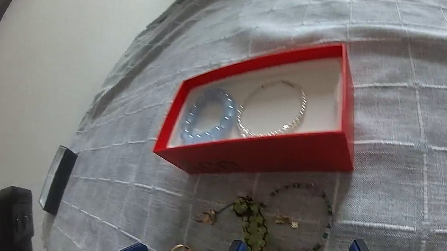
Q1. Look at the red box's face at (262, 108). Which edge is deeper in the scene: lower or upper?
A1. Upper.

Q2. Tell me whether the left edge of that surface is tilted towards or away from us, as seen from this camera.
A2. Away.

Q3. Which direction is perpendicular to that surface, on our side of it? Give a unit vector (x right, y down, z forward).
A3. [-0.55, -0.48, -0.69]

